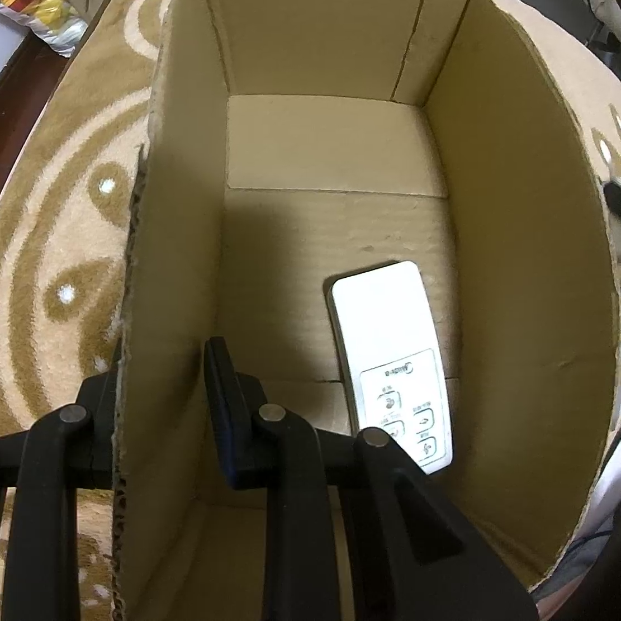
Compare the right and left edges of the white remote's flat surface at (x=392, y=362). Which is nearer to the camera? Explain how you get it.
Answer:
Normal (right, down, forward): (0.12, -0.14, -0.98)
Result: left
